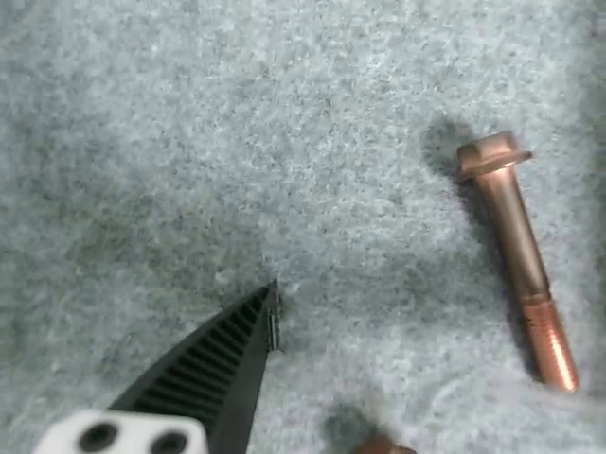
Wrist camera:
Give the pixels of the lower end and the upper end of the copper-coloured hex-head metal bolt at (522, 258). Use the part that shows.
(564, 391) and (484, 138)
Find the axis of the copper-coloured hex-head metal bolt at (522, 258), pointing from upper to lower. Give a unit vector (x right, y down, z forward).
[0.33, 0.94, 0.05]
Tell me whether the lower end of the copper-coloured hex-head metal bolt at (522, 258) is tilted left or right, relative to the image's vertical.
Right
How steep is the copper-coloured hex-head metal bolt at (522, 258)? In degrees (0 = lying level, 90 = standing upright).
4 deg
